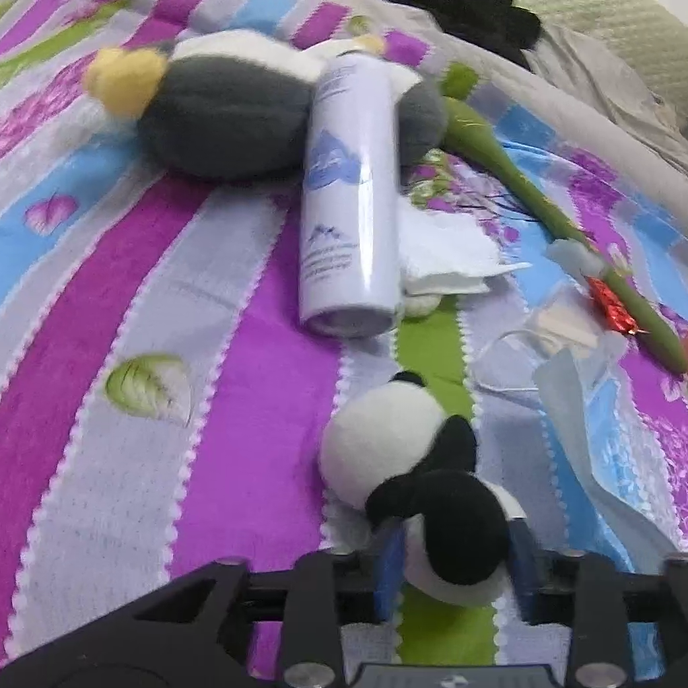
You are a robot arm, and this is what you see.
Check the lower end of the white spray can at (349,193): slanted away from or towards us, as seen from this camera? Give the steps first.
Ends: lower (350,337); upper (356,52)
Axis, upper to lower (right, down, forward): (0.03, 0.96, -0.28)
Result: Towards.
